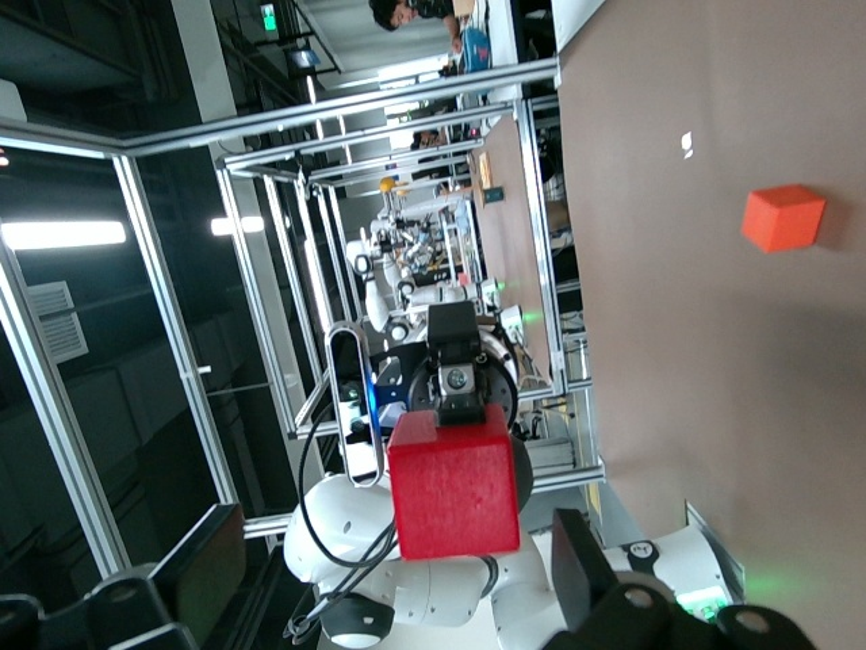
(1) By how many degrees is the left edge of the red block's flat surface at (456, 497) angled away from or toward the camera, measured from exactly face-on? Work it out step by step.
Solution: Normal (right, down, forward): [-0.10, 0.03, -0.99]
Result: 4° away
